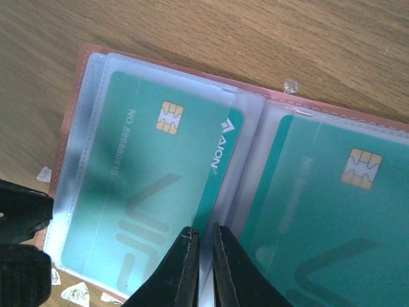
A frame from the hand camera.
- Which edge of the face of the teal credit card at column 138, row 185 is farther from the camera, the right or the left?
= left
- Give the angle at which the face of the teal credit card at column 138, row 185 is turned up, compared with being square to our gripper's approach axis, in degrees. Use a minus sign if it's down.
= 22
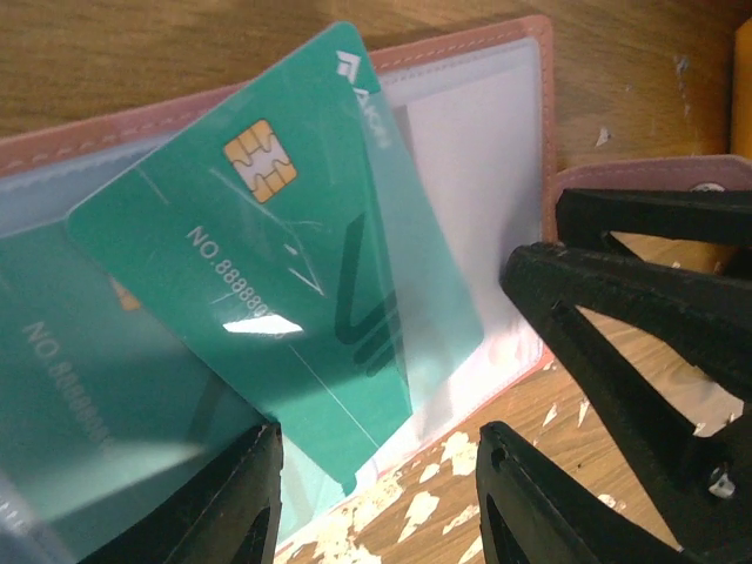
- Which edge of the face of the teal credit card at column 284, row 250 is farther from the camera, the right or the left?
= right
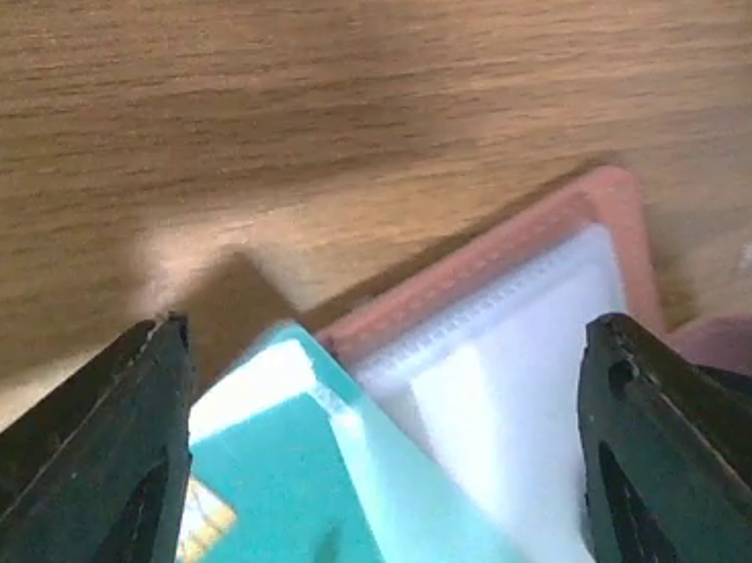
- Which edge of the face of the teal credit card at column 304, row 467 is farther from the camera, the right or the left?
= right
